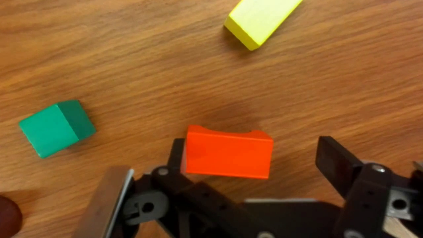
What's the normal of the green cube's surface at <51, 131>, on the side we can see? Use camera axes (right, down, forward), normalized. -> (0.03, 0.18, -0.98)
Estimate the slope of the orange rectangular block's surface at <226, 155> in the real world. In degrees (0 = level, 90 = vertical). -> 2 degrees
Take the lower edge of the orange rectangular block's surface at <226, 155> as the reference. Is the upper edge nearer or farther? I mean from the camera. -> Nearer
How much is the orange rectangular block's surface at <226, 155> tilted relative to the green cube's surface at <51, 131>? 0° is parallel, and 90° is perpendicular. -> 3 degrees
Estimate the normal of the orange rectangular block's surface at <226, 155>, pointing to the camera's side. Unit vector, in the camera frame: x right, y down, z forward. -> (0.03, 0.13, -0.99)
